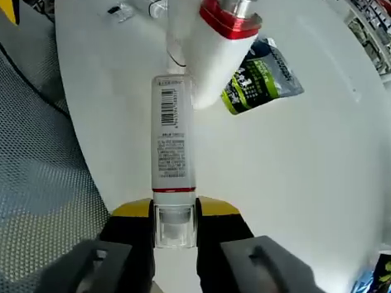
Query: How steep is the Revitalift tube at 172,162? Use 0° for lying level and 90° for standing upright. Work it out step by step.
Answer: Ends: lower 175,248; upper 170,74
Axis, upper to lower (right, down, forward): [0.05, 0.99, -0.14]
Up: [0.19, -0.19, -0.96]
Result: 2°.
